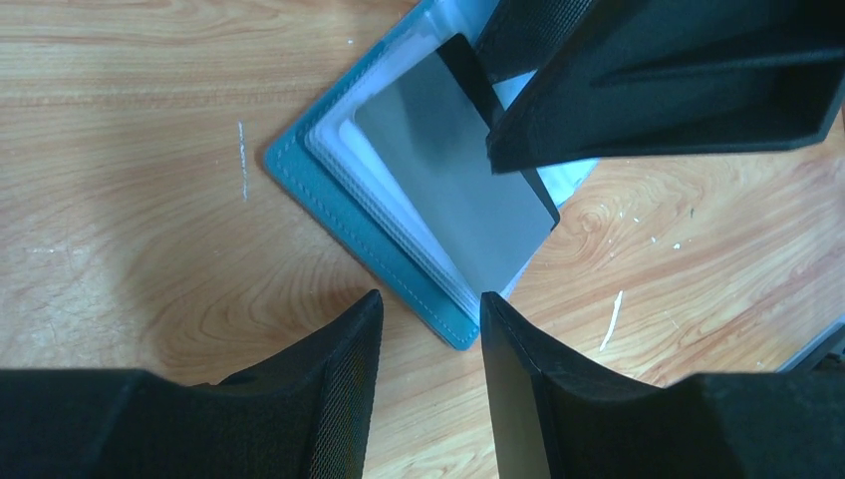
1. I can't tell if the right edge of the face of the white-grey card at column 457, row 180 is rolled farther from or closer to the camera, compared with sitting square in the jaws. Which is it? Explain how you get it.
Normal (right, down, forward): (0.53, 0.04, -0.85)
Line between the fingertips: (1.00, 0.02, -0.03)
Result: Farther
